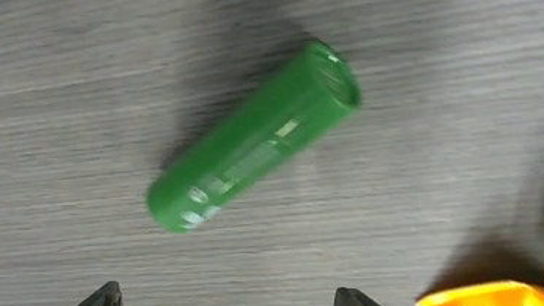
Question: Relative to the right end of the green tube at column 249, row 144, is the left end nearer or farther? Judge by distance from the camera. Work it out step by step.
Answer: Ends: left column 154, row 219; right column 347, row 66
Axis, right to left (right, down, forward): (-0.70, 0.52, 0.49)
Result: Farther

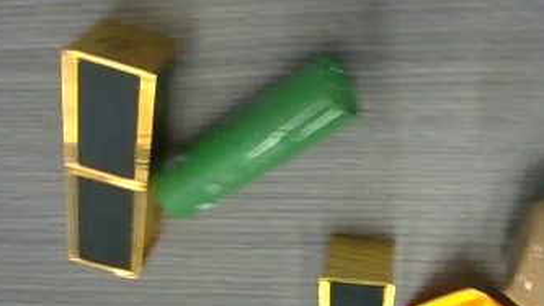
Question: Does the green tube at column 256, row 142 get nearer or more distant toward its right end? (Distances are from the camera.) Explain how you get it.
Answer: Ends: right column 350, row 78; left column 161, row 207
Axis, left to right (right, down, forward): (0.76, -0.50, -0.41)
Result: Nearer

